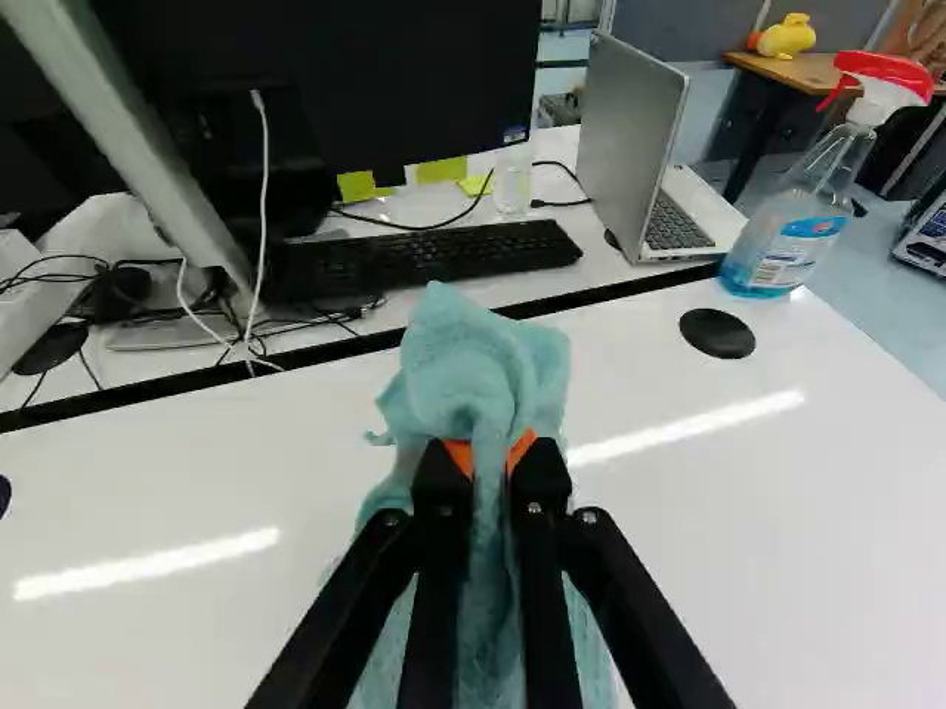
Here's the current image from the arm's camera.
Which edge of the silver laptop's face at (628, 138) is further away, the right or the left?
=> the left edge
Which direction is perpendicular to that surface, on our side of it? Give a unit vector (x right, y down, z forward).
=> x=-0.99, y=0.14, z=0.00
